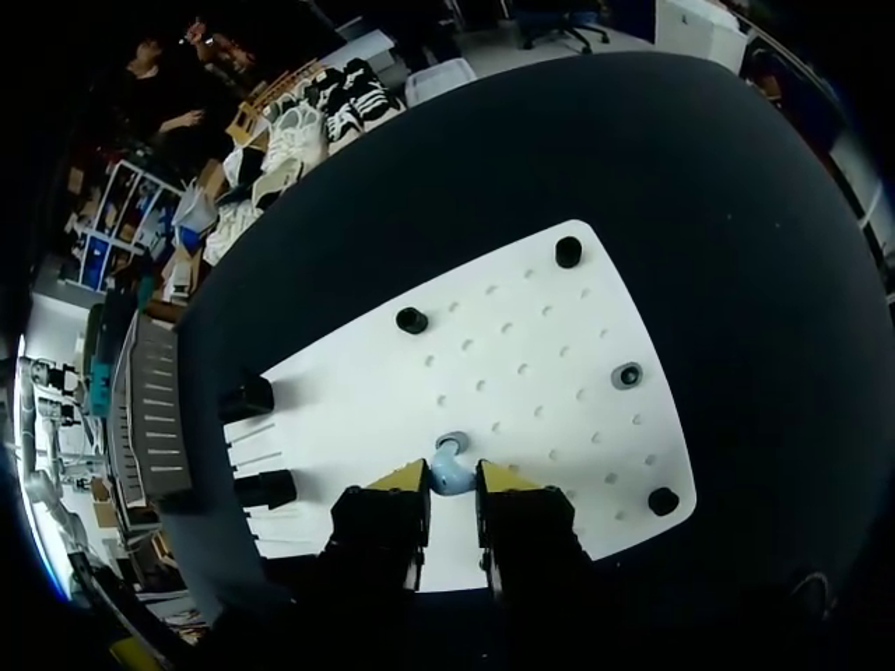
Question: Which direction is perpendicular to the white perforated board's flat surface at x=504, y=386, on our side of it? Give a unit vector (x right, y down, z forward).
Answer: (-0.32, -0.20, -0.93)

